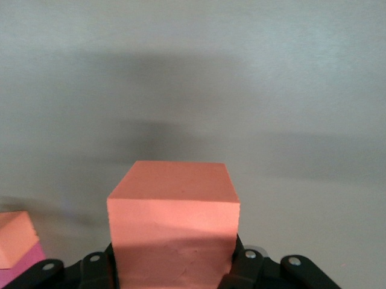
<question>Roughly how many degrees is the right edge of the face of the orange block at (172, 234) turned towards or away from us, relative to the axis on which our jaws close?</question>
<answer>0 degrees</answer>
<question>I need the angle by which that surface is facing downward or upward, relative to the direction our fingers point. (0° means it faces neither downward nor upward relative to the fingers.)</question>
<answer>8 degrees downward</answer>
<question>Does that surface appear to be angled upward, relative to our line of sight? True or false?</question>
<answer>false</answer>
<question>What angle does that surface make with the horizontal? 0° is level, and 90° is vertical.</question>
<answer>8 degrees</answer>
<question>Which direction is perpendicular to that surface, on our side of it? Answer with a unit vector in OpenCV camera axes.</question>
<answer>(0.01, 0.25, -0.97)</answer>
